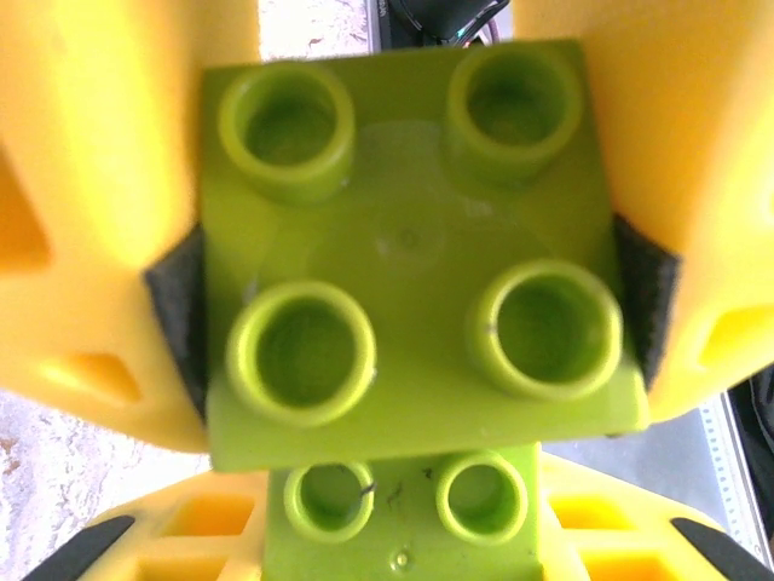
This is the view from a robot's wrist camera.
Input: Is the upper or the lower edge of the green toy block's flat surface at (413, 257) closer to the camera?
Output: the lower edge
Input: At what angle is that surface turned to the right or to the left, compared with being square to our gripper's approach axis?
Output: to the right by 3°
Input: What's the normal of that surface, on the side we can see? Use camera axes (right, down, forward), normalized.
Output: [0.01, -0.11, -0.99]
